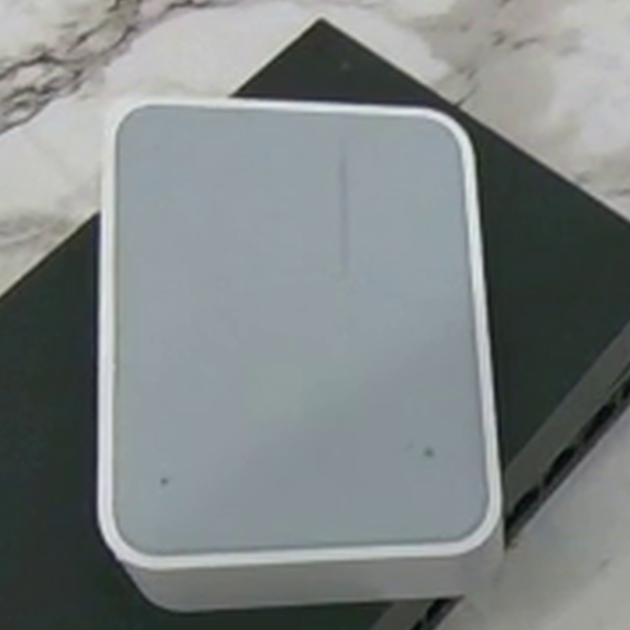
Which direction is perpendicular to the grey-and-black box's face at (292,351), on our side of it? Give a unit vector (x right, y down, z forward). [-0.10, -0.52, -0.85]
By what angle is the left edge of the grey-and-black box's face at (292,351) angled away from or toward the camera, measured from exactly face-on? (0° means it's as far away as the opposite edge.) away by 8°
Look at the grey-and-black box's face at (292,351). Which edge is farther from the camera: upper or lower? upper
